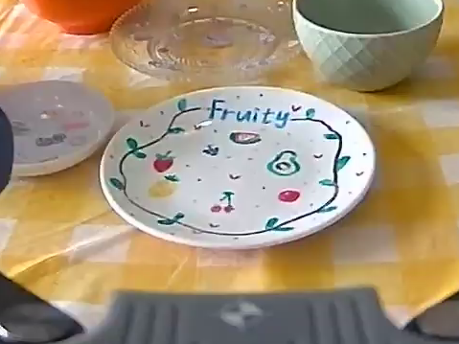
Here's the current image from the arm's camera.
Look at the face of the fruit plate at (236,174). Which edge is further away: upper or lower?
upper
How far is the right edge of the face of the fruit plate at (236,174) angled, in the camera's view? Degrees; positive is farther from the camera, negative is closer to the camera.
-5
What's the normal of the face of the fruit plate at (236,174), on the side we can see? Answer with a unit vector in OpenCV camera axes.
(-0.05, -0.79, -0.61)
